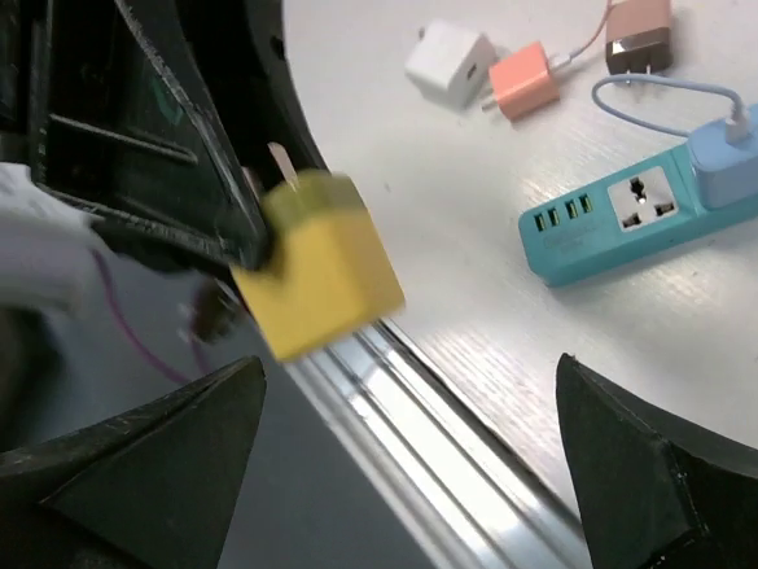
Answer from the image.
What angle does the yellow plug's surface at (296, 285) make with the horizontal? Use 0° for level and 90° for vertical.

25°

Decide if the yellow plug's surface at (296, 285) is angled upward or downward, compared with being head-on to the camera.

downward

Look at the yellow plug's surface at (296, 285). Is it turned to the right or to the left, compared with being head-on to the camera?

to the left

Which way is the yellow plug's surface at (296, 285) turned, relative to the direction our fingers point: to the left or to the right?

to the left

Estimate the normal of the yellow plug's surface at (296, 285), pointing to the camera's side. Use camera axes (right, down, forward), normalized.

x=-0.41, y=0.12, z=-0.90

